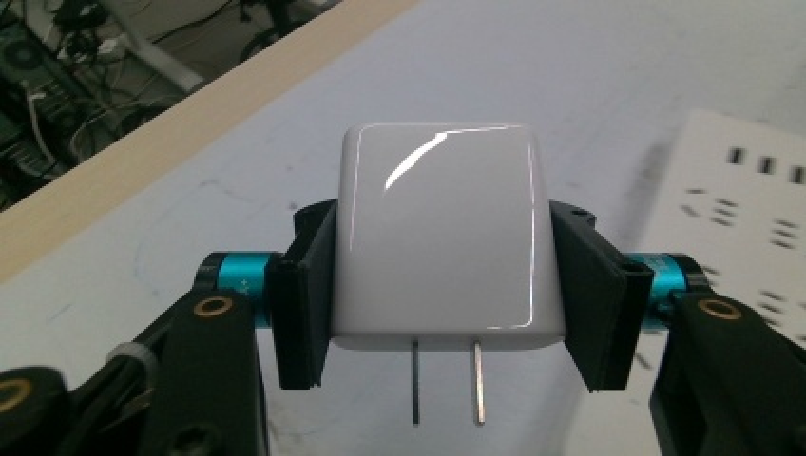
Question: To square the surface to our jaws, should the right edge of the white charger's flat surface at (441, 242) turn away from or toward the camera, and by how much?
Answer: turn it away from the camera by 2°

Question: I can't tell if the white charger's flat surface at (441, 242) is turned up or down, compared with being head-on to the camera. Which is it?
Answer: up

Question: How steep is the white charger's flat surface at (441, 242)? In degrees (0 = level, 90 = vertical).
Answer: 12°

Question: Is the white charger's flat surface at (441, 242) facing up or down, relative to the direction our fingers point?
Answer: up

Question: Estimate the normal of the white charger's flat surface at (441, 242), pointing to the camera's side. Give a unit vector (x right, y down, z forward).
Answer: [-0.03, -0.36, -0.93]

